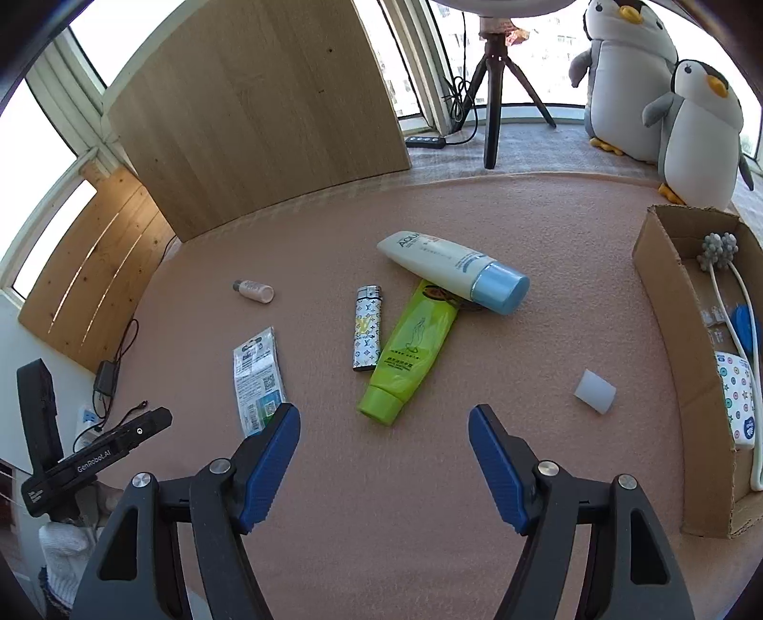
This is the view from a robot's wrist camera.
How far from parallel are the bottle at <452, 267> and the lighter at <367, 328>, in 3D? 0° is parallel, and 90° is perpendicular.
45 degrees
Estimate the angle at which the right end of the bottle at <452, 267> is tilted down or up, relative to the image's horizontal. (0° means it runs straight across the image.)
Down by 24 degrees
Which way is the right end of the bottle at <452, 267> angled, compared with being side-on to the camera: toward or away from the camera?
Toward
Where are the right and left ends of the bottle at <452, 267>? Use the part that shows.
<522, 301> and <380, 237>
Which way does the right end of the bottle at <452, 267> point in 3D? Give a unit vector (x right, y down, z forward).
x=0.63, y=0.42, z=-0.65
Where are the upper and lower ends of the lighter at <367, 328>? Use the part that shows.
<369, 285> and <365, 371>
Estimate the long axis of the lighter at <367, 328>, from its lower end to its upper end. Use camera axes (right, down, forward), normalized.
x=0.01, y=-0.82, z=0.57
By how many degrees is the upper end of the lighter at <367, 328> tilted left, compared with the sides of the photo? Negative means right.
-2
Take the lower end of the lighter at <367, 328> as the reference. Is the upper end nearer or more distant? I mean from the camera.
More distant
